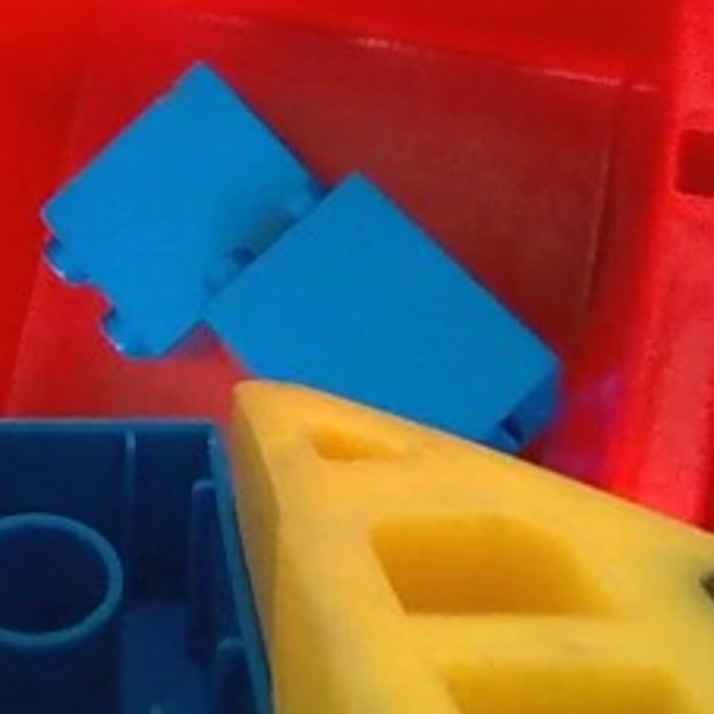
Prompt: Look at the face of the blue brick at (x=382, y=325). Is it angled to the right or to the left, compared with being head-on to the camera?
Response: To the left

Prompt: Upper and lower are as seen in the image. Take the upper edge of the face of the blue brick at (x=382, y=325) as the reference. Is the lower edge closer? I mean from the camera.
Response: Yep

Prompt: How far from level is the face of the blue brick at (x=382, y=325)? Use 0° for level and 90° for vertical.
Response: 19°

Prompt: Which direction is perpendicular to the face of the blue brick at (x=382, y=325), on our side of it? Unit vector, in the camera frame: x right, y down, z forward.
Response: x=-0.16, y=-0.31, z=-0.94

